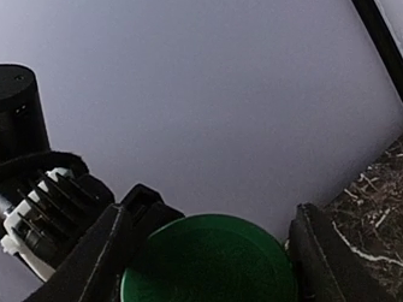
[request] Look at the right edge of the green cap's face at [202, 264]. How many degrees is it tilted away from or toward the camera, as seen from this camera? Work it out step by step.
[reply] Normal (right, down, forward): [-0.11, -0.31, -0.95]
Result: 6 deg toward
